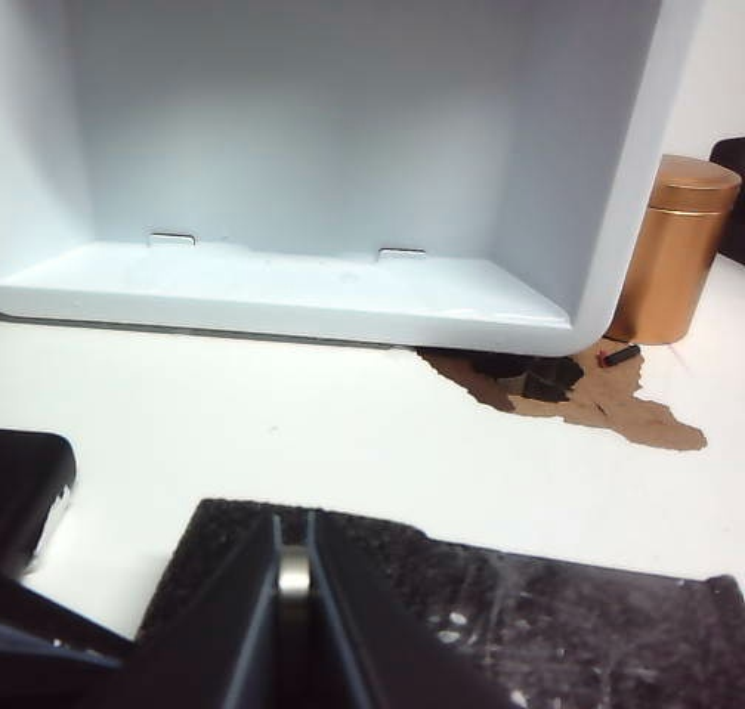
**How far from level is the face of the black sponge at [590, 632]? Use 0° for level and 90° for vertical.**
2 degrees

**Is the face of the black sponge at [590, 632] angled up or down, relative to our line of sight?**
Up

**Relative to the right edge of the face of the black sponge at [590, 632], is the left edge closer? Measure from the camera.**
Yes

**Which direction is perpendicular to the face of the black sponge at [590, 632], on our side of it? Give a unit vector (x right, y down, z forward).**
[0.08, -0.84, -0.53]

